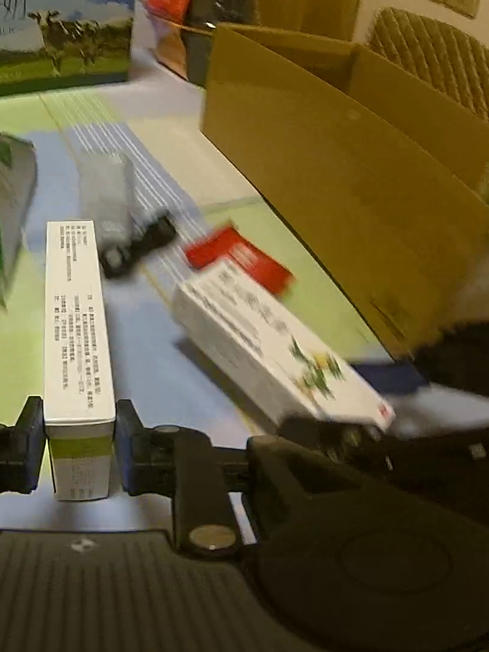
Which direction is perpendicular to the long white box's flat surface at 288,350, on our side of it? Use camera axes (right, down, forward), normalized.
x=0.27, y=-0.58, z=-0.77

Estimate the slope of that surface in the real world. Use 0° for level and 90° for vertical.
4 deg

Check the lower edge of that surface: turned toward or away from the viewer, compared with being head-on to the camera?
toward

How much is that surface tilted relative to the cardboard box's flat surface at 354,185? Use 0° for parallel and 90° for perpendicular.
89 deg

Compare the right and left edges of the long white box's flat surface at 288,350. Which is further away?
right

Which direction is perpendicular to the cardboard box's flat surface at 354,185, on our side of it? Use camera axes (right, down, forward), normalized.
x=-0.85, y=0.21, z=-0.47

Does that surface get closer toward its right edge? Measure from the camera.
yes

